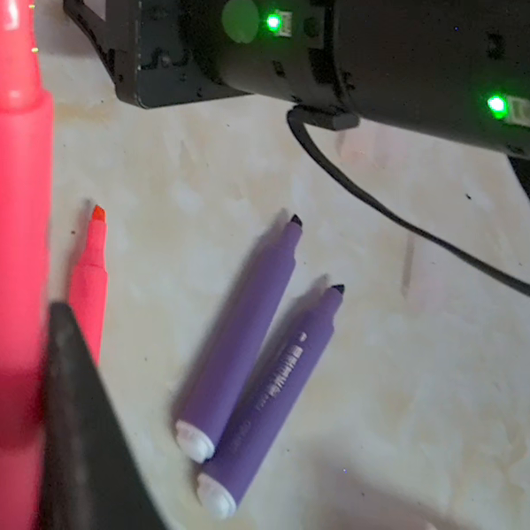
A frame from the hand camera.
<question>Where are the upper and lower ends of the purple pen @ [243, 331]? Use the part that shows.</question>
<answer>[295, 216] and [187, 455]</answer>
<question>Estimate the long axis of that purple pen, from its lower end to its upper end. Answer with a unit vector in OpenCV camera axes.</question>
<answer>(0.39, -0.72, 0.58)</answer>
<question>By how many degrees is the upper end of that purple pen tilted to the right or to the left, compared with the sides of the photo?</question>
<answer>24° to the right.</answer>
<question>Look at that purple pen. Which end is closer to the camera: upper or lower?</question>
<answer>The lower end.</answer>
